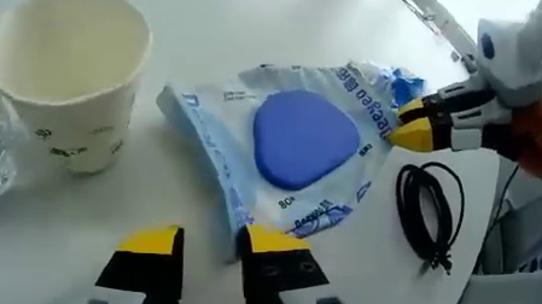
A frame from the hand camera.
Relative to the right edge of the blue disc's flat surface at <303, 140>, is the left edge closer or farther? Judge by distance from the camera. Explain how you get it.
Normal (right, down, forward): [0.45, -0.41, -0.79]
Result: Closer

